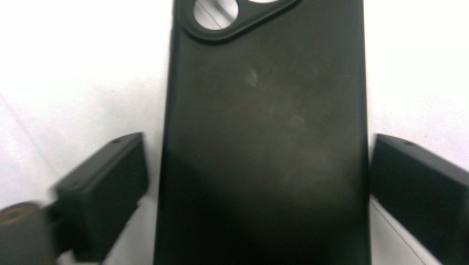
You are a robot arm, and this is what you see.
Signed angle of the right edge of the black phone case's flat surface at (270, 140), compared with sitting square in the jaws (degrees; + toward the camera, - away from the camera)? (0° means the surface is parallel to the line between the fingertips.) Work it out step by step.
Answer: Normal (right, down, forward): [-0.01, -0.09, -1.00]
Line between the fingertips: [1.00, 0.01, 0.01]
Result: 1
